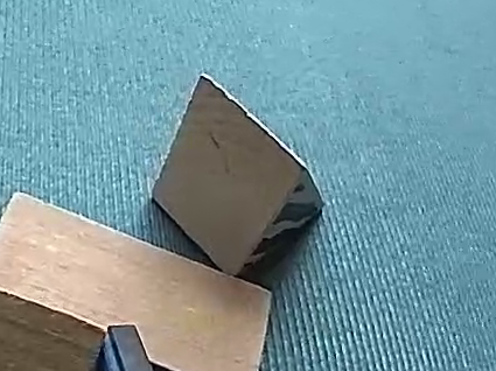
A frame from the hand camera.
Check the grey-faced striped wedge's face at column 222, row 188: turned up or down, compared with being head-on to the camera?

Down

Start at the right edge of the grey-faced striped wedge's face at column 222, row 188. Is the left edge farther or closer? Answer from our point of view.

Farther

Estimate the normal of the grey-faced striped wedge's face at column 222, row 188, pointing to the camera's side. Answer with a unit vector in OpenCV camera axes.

[-0.62, 0.38, -0.69]

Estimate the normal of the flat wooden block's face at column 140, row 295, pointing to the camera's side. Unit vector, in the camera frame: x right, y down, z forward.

[0.39, -0.63, -0.68]

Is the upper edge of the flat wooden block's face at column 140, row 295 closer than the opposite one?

No

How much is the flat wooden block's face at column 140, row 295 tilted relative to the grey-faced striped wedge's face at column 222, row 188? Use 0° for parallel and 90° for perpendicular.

89 degrees

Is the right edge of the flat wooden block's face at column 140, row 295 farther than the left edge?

Yes

